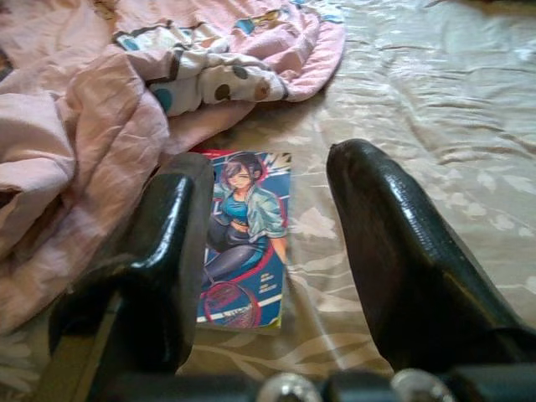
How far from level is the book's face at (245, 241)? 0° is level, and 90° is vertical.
4°
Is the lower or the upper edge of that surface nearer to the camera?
lower
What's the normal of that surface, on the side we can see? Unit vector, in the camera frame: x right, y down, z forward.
(0.03, -0.63, -0.77)
